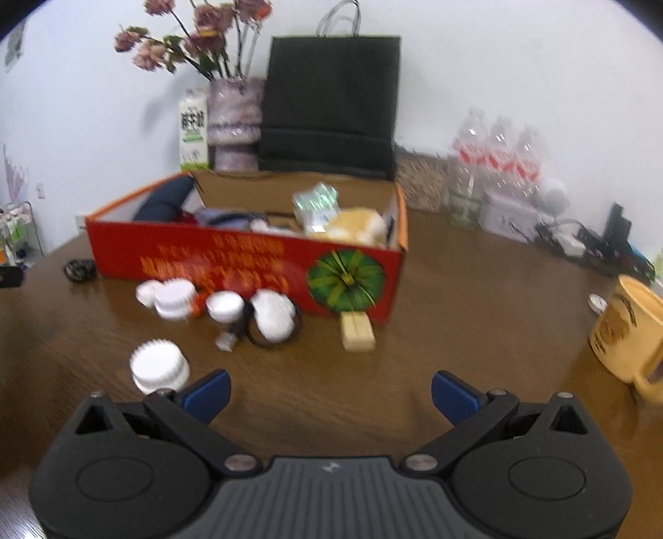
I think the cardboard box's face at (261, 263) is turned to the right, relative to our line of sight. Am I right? no
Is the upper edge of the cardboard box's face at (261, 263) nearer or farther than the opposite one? nearer
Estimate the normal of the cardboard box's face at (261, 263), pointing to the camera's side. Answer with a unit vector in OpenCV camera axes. [-0.18, 0.50, -0.85]
